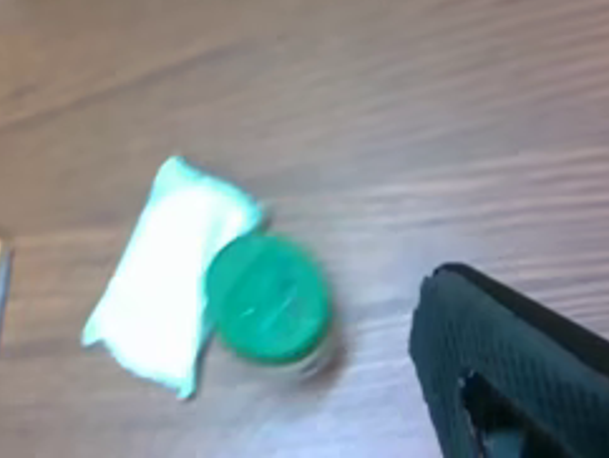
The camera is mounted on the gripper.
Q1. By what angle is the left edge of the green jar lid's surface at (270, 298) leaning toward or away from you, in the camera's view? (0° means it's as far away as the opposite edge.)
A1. Away from me by 8 deg.

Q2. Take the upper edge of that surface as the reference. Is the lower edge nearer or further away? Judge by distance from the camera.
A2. Nearer.

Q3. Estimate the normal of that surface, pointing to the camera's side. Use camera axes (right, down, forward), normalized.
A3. [-0.10, -0.26, -0.96]

